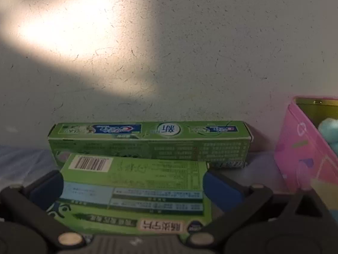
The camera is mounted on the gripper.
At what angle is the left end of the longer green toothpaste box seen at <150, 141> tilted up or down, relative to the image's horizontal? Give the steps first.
Ends: left <48, 135>; right <252, 144>
Result: up by 2°
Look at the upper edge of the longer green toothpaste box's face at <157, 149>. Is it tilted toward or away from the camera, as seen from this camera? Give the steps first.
Normal (right, down, forward): x=0.04, y=0.48, z=-0.88
Result: toward
